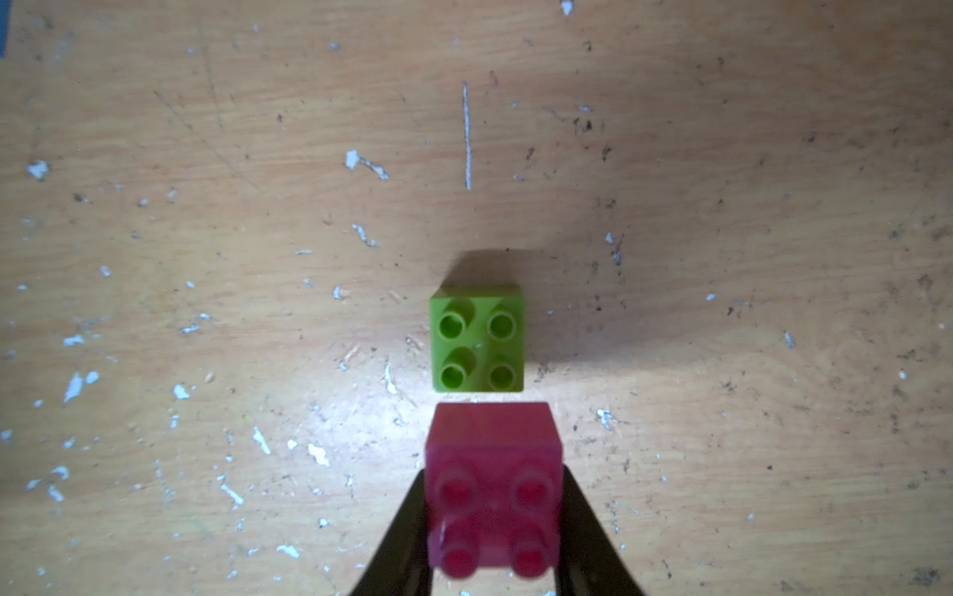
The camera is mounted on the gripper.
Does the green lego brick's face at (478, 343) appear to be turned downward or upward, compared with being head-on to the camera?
Downward

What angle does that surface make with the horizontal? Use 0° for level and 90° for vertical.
2°

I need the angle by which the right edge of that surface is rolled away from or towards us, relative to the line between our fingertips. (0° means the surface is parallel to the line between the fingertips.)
Away from us by 1°

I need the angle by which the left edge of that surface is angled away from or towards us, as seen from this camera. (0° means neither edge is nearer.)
0°

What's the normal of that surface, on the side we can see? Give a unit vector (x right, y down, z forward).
x=0.00, y=0.20, z=-0.98

